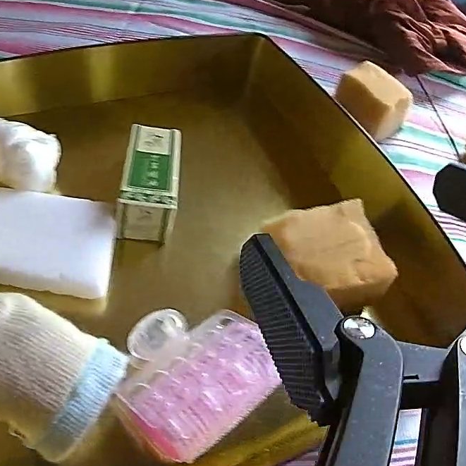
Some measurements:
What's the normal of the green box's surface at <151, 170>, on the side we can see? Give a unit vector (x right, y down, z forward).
(0.24, -0.61, -0.75)
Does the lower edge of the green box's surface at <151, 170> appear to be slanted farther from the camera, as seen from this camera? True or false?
false
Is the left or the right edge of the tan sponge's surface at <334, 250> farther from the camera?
the right edge
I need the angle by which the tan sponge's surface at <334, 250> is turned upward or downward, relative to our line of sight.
upward by 33°
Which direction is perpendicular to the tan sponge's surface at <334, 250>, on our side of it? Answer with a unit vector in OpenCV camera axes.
(0.16, -0.55, -0.82)
